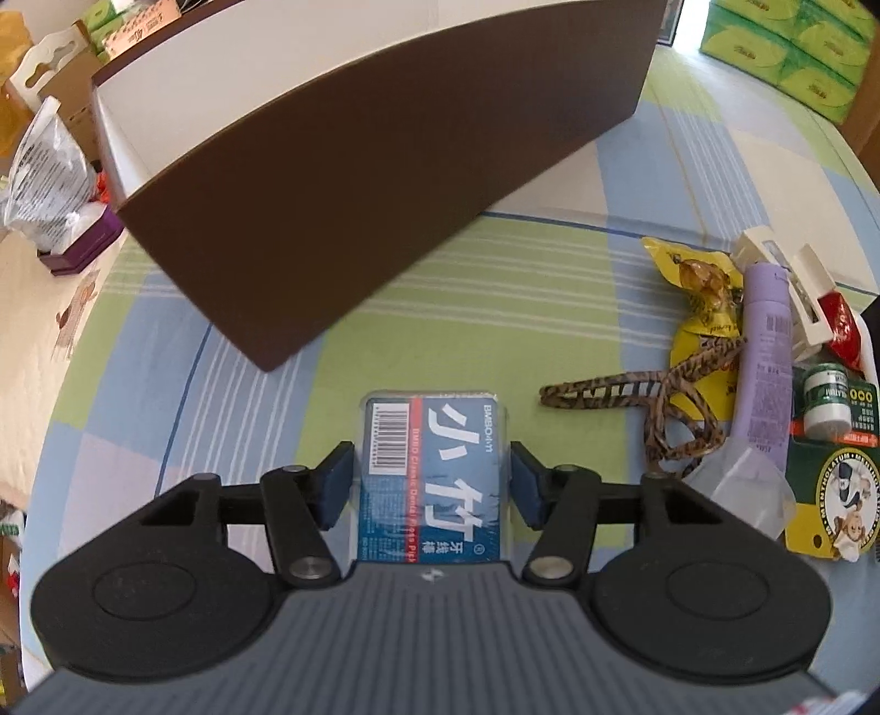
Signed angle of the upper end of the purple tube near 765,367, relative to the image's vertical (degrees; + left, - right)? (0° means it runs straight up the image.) -2
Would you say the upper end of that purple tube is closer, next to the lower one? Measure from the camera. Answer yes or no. No.
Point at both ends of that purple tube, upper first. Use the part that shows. 762,263 and 755,471
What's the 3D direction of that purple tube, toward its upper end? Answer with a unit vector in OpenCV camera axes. x=0.17, y=-0.98, z=0.13
